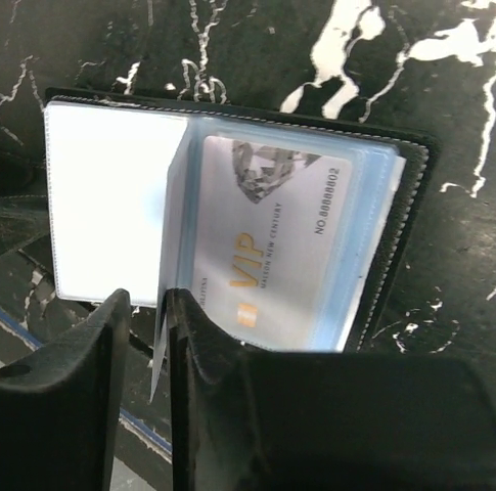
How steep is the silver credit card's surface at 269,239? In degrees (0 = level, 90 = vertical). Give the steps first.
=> Normal (right, down, forward): (-0.32, 0.42, -0.85)
Up: (-0.31, 0.42, -0.85)
Result: 1°
